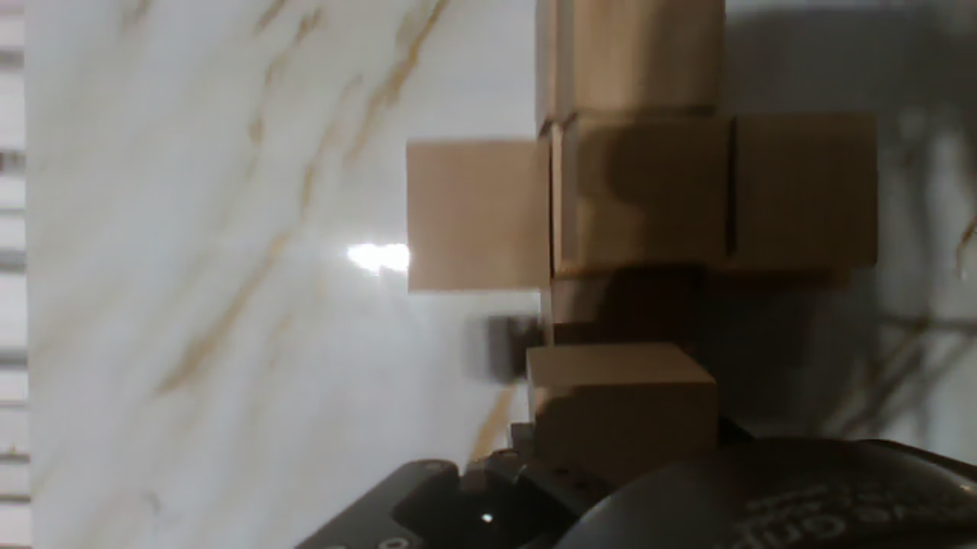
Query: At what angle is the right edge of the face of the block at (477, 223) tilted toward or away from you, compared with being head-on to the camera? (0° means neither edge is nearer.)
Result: 0°
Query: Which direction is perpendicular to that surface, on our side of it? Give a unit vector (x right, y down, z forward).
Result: (0.02, 0.04, -1.00)
